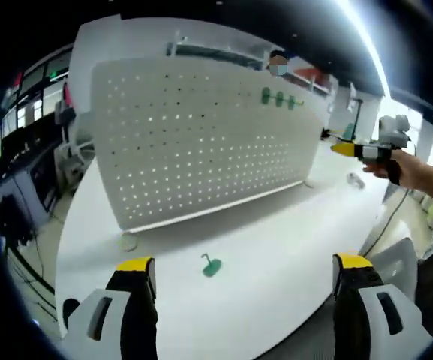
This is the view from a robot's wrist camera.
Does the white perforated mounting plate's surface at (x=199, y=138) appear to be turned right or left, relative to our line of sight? right
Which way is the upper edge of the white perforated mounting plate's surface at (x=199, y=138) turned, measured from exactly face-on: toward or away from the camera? toward
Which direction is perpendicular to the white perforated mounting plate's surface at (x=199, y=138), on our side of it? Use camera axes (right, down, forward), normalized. [0.45, 0.48, -0.76]
